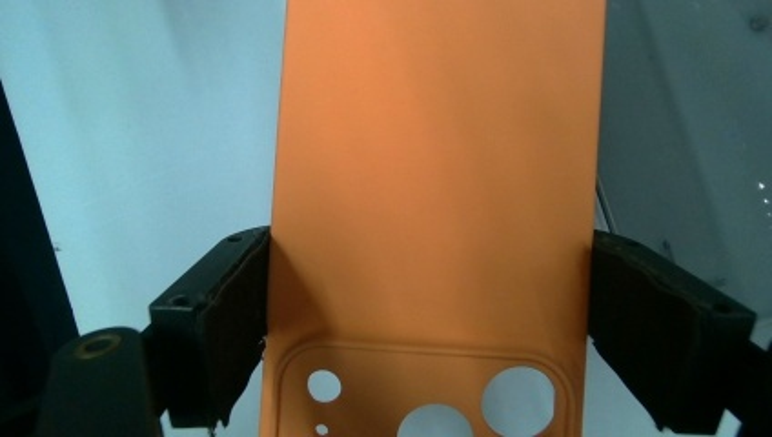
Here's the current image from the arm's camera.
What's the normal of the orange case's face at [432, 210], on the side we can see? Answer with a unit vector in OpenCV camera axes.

[-0.01, 0.00, -1.00]

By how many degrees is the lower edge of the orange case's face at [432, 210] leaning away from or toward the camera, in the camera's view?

toward the camera by 1 degree

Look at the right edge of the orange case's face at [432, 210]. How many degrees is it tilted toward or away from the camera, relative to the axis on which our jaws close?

toward the camera by 1 degree

